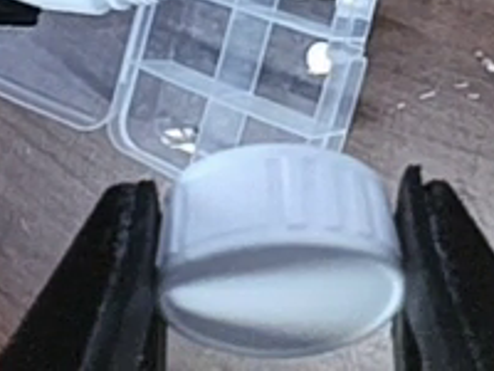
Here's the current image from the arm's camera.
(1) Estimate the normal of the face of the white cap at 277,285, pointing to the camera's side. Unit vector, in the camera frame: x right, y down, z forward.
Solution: (0.01, 0.74, -0.67)
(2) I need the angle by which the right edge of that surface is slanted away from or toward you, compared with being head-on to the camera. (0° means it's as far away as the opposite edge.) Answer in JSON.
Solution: {"direction": "away", "degrees": 4}
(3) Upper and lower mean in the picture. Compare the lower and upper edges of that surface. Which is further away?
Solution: lower
